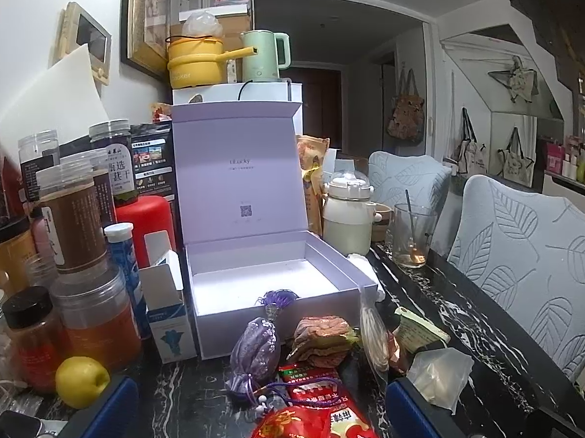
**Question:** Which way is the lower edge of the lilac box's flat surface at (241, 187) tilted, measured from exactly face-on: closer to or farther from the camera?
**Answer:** closer

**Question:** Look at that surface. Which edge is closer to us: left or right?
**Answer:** left

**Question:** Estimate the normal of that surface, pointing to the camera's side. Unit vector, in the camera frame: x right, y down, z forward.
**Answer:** [0.34, -0.10, -0.93]

